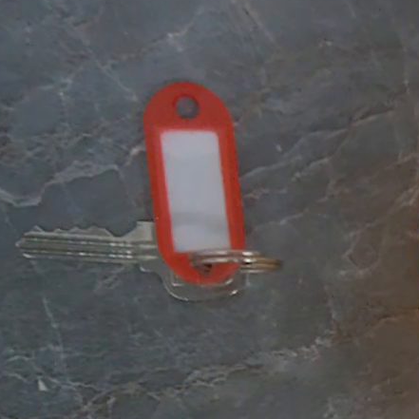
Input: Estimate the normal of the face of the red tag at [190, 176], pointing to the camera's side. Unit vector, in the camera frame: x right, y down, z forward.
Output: (-0.06, -0.24, -0.97)
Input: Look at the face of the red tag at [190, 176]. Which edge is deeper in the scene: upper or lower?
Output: the upper edge
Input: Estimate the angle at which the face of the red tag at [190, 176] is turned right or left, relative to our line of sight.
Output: 5 degrees left
